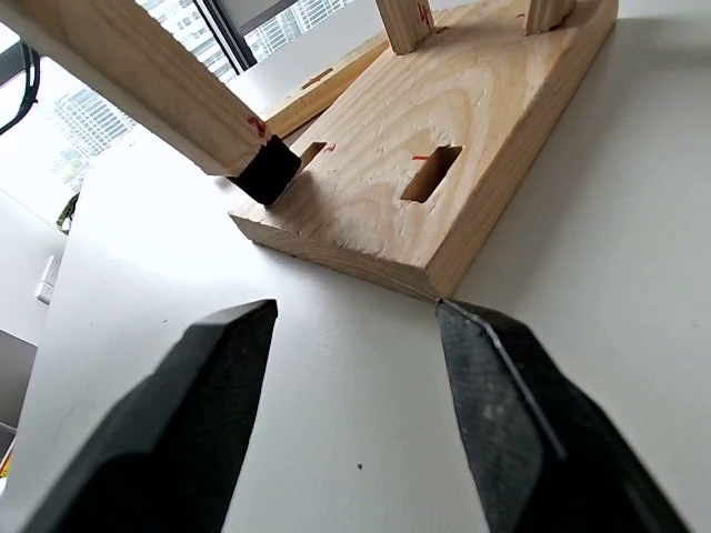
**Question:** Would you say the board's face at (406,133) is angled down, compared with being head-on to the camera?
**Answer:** No.

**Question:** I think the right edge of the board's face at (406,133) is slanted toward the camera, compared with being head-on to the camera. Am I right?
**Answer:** Yes.

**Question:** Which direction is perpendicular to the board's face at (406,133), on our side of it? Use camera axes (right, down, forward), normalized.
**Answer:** [-0.40, -0.60, -0.69]

